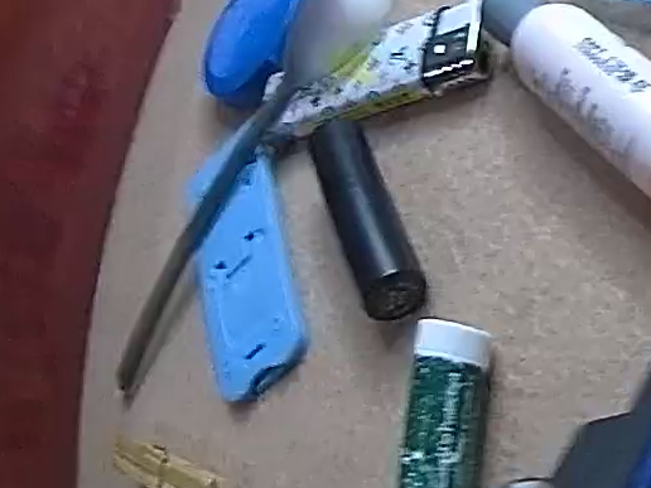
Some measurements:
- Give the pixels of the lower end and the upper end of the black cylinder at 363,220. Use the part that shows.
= 402,318 and 330,120
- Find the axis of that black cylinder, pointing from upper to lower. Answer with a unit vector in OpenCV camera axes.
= [0.26, 0.75, -0.60]
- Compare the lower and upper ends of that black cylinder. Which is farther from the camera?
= the upper end
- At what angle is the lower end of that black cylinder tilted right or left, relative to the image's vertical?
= 20° right
